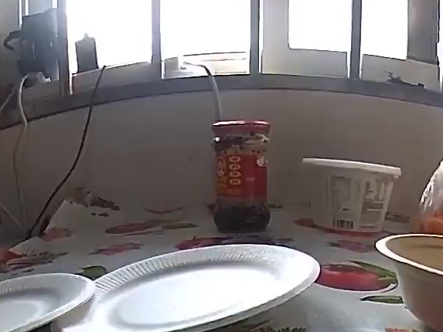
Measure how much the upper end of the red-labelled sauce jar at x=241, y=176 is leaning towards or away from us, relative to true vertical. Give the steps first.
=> Ends: upper x=241, y=120; lower x=241, y=232
Axis, lower to upper (right, down, forward): x=-0.03, y=-1.00, z=-0.06
Up: x=-0.03, y=-1.00, z=-0.06
Result: 0 deg.
